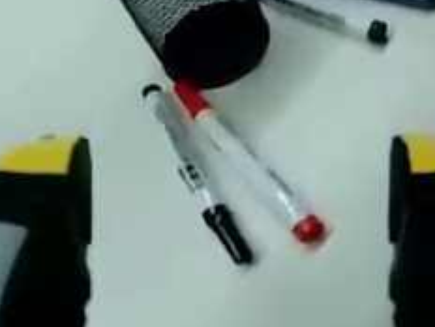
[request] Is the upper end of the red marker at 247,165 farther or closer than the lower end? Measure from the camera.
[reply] farther
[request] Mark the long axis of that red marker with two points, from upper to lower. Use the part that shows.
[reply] 176,84 and 322,239
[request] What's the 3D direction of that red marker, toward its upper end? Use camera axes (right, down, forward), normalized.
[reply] [-0.53, -0.66, 0.52]
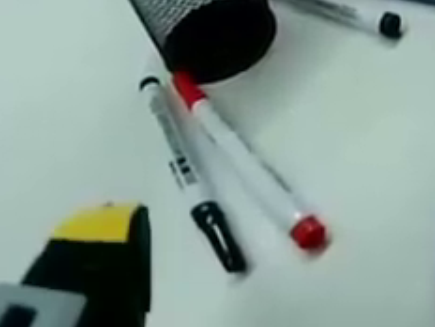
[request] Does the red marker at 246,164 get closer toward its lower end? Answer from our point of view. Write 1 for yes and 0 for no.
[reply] 1
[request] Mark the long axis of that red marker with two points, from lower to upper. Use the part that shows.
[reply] 323,248 and 174,74
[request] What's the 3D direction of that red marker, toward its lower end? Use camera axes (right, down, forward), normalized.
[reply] [0.47, 0.63, -0.61]
